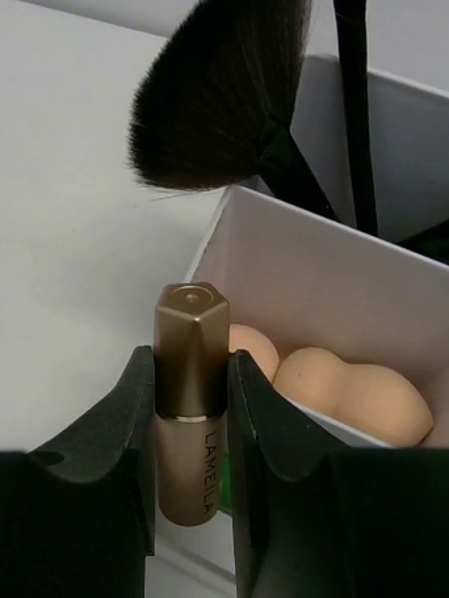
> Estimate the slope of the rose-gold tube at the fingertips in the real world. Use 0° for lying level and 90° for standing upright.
51°
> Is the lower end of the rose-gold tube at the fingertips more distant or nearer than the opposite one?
more distant
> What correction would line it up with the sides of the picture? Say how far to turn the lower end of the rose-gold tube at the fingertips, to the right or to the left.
0°
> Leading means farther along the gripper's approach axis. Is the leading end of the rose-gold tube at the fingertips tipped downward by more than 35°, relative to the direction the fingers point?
no
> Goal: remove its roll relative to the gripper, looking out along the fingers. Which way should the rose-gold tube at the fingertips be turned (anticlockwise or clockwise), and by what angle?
turn it 1° anticlockwise
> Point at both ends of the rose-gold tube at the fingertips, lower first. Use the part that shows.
190,525 and 191,283
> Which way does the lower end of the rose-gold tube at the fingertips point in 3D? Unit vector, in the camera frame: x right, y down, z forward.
x=-0.02, y=0.94, z=0.33
